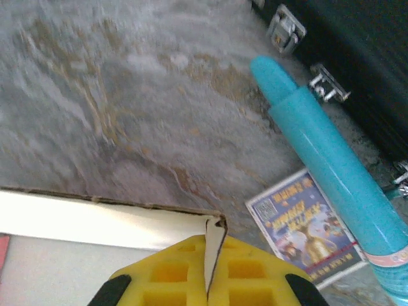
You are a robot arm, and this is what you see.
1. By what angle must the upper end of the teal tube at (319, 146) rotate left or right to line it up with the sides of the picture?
turn it 35° right
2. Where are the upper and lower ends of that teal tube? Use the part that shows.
(256, 58) and (395, 253)
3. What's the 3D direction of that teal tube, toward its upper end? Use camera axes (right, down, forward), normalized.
(-0.58, -0.81, 0.00)
